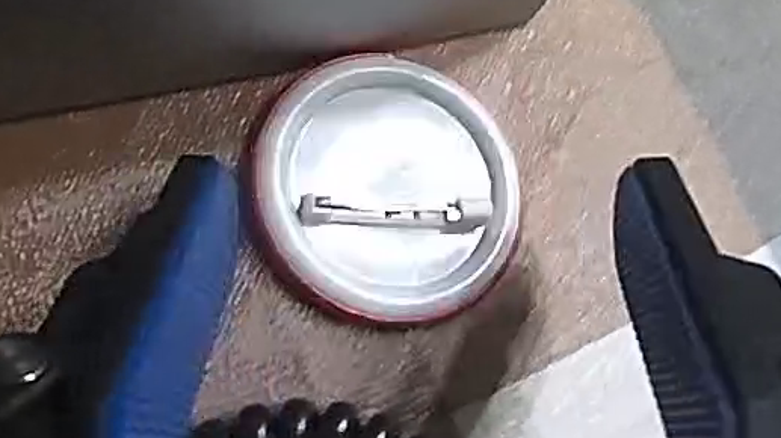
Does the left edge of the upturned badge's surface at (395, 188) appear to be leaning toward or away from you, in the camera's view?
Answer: Toward me.
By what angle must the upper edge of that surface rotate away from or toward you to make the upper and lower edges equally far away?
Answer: Turn it 15 degrees toward me.
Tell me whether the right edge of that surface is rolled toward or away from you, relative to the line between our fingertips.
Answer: Away from me.
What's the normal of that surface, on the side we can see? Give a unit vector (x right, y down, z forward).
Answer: (0.18, -0.23, -0.96)
